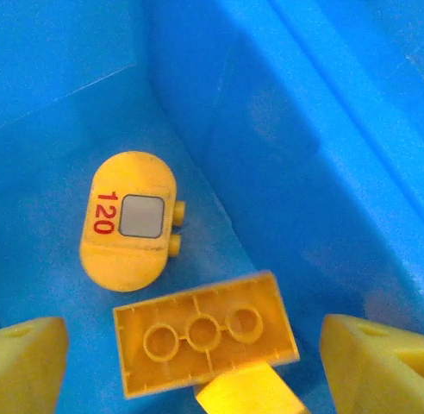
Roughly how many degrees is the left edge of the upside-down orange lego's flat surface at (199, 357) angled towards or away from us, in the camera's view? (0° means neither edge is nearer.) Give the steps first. Normal (right, down, forward): [0.08, -0.22, -0.97]
Result: Towards us by 2°.
